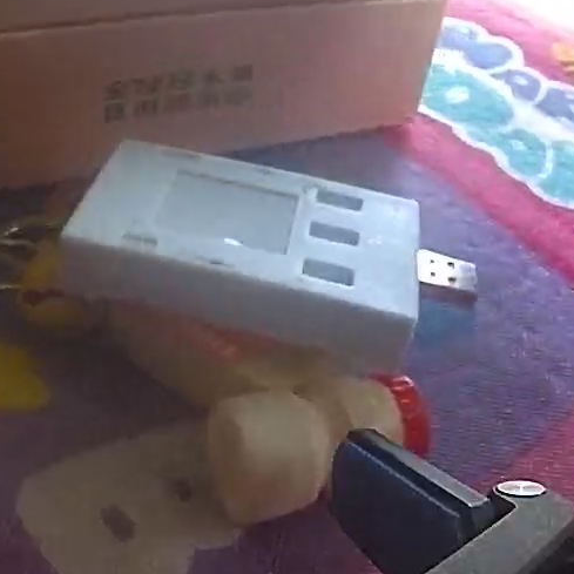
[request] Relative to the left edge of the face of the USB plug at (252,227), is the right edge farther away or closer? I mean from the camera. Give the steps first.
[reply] Normal (right, down, forward): (0.18, -0.75, -0.63)
Result: farther away
